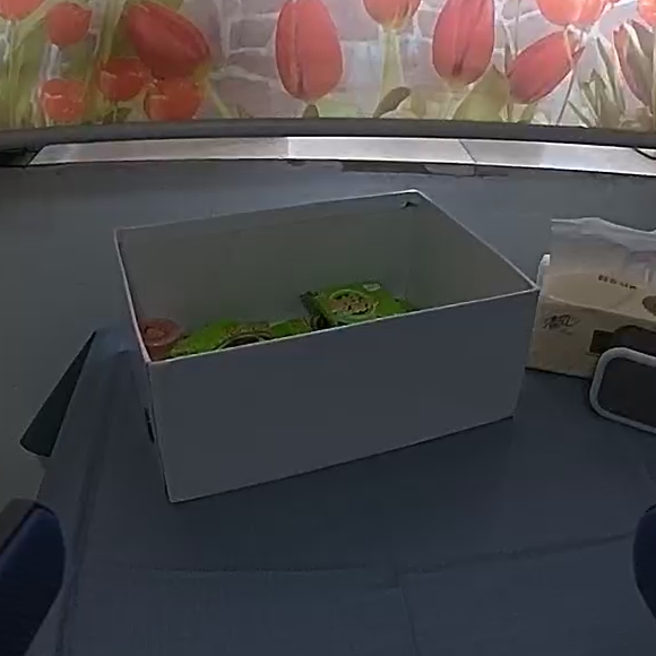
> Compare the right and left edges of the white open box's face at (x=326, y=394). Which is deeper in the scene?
right
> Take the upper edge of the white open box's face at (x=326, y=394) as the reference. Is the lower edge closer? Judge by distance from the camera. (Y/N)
N
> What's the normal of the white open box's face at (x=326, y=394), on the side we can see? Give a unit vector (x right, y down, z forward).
(0.37, 0.51, -0.78)
